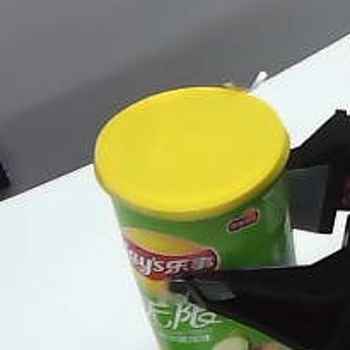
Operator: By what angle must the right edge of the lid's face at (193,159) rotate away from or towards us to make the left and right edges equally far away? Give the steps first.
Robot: Normal (right, down, forward): (-0.08, -0.70, -0.71)
Result: Turn it away from us by 5 deg.
